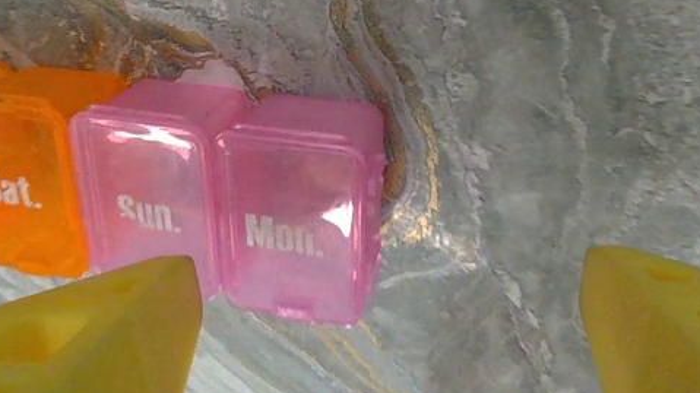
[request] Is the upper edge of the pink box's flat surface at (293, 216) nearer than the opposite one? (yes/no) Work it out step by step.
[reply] Normal (right, down, forward): [-0.21, 0.44, -0.87]
Result: yes
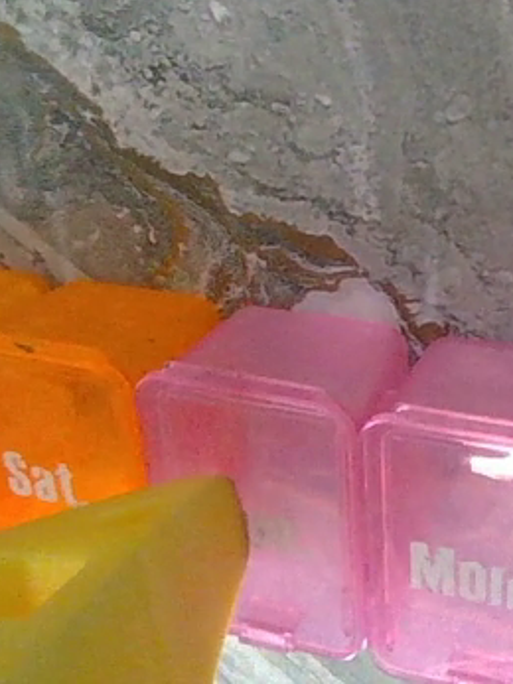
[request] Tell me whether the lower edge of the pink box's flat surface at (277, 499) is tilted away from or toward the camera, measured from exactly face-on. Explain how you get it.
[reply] Normal (right, down, forward): [-0.48, 0.44, -0.76]
Result: away
